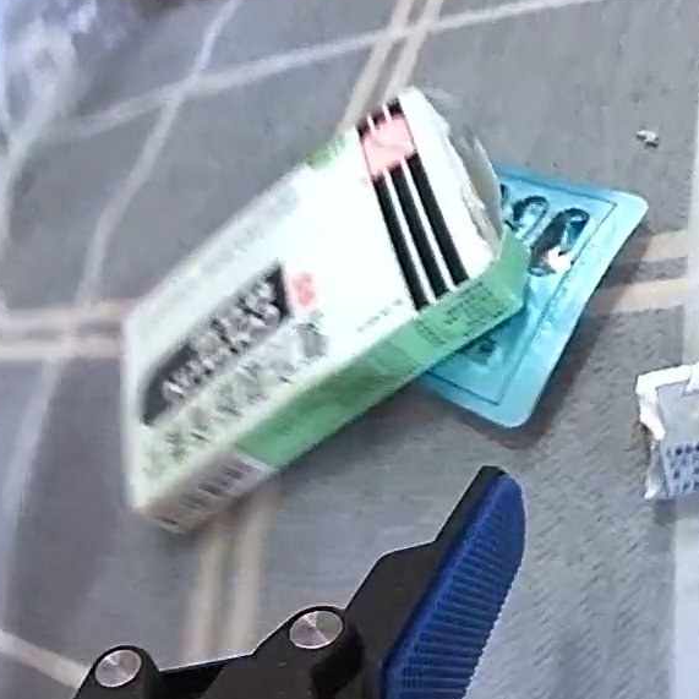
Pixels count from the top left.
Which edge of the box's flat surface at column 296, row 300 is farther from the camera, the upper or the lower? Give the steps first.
Normal (right, down, forward): x=-0.59, y=-0.38, z=-0.71
Result: The upper edge
